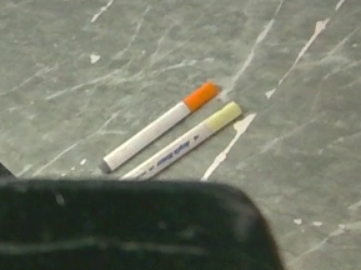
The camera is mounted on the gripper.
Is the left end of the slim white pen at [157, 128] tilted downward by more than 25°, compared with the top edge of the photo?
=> Yes
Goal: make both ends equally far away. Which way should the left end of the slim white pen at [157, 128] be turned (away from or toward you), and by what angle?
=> Turn it away from me by 11°
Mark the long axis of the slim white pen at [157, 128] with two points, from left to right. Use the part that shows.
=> [101, 169] and [215, 85]
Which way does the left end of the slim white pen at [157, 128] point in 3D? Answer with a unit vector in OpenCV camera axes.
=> (-0.77, 0.61, -0.21)
